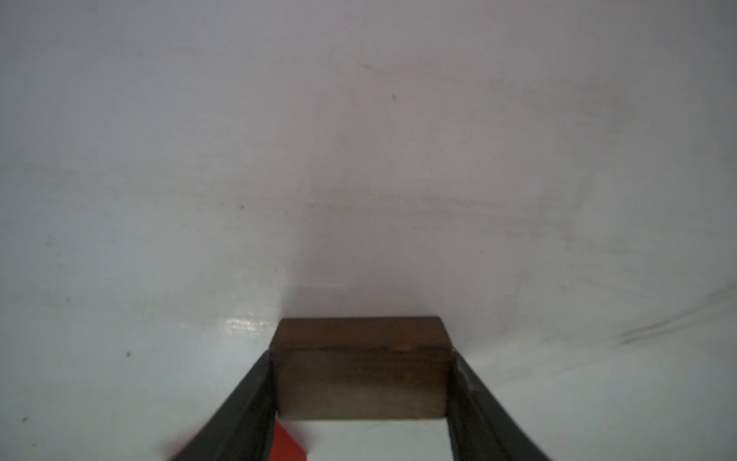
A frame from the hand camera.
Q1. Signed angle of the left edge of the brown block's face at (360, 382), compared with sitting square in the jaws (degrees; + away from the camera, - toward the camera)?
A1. 1

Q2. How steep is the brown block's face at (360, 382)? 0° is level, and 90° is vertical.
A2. 3°.

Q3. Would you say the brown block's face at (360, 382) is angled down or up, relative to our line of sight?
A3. Down.

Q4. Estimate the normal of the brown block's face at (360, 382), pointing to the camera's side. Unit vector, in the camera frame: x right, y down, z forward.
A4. (0.02, 0.28, -0.96)

